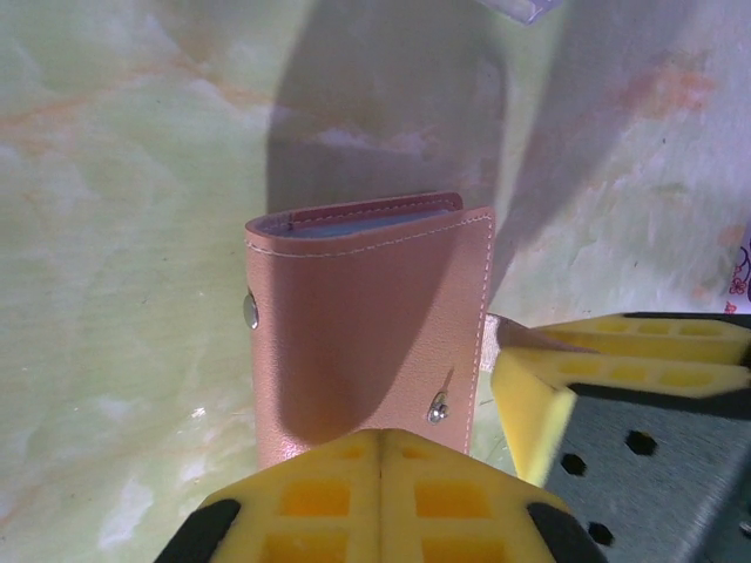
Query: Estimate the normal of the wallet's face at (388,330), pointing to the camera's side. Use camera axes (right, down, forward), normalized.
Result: x=0.72, y=0.23, z=-0.65
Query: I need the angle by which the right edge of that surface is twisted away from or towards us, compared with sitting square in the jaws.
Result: Away from us by 47 degrees
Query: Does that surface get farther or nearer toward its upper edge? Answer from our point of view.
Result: Nearer
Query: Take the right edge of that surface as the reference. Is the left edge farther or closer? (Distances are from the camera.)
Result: Closer
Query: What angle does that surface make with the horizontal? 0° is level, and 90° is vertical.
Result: 4 degrees
